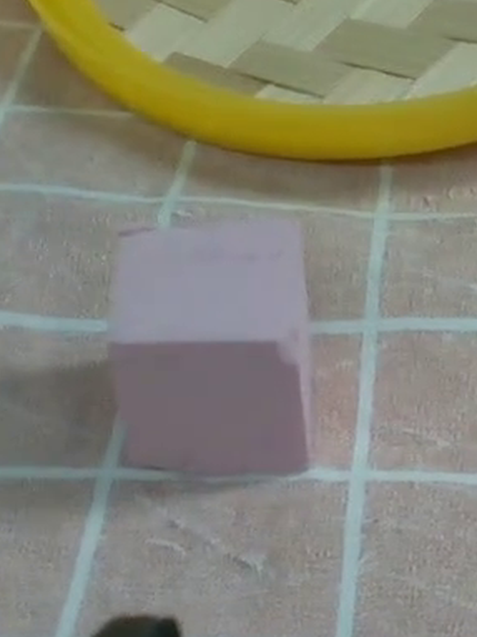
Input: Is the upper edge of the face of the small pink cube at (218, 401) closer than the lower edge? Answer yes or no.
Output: yes
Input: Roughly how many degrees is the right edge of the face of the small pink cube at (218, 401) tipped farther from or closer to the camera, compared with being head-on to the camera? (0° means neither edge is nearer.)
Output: closer to the camera by 8 degrees
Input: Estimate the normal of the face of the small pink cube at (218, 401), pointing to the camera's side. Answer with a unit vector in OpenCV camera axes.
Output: x=-0.09, y=0.67, z=-0.74
